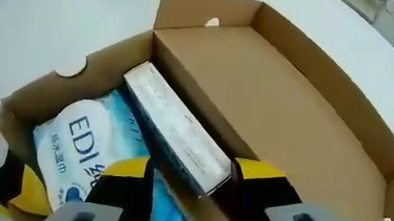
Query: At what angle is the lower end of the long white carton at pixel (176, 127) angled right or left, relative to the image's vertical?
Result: 36° right
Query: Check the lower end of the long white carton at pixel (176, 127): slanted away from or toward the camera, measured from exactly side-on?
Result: toward the camera
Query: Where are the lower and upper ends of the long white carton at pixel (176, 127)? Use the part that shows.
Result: (221, 185) and (135, 67)
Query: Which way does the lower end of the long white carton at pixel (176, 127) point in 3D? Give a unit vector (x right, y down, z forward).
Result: (0.59, 0.73, -0.33)
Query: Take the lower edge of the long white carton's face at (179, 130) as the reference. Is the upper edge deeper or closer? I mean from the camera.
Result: deeper
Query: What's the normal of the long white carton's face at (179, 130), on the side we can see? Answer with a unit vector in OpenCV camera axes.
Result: (0.05, -0.45, -0.89)
